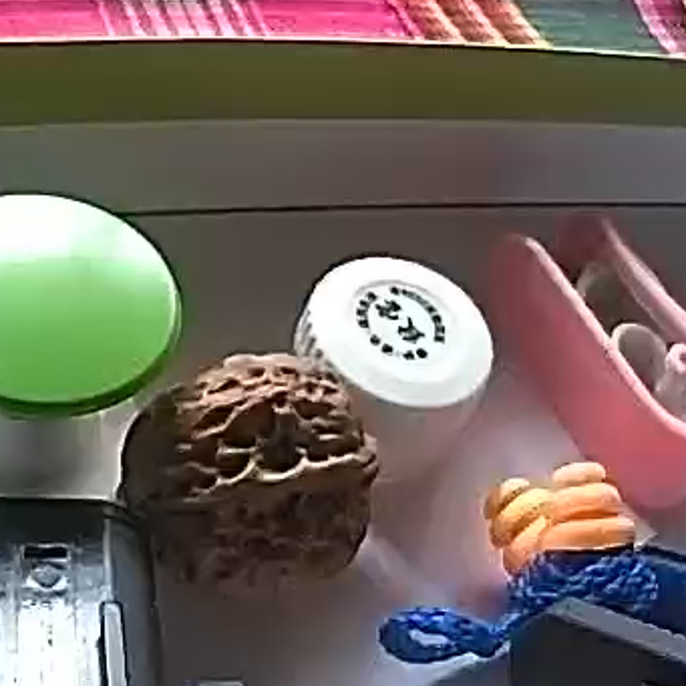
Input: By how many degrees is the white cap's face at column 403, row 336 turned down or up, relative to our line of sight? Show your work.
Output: Normal (right, down, forward): [0.28, -0.61, -0.74]
Result: up by 40°
